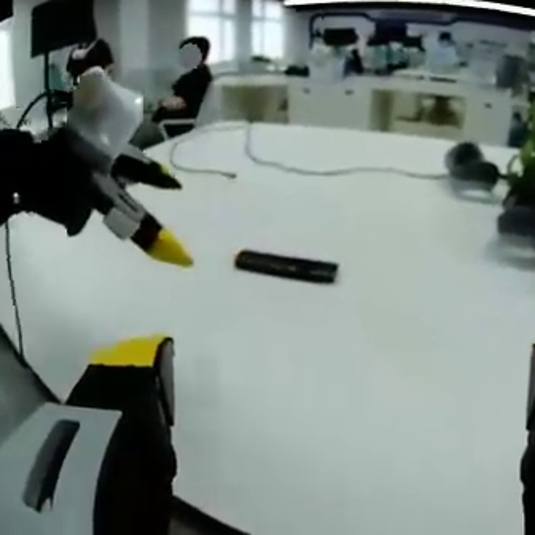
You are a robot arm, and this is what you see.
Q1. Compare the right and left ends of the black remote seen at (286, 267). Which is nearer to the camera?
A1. The right end

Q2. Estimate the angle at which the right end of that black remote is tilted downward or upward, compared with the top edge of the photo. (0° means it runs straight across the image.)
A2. 9° downward

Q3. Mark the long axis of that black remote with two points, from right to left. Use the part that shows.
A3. (337, 274) and (235, 258)

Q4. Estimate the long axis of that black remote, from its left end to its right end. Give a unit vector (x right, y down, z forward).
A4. (0.93, 0.15, -0.34)

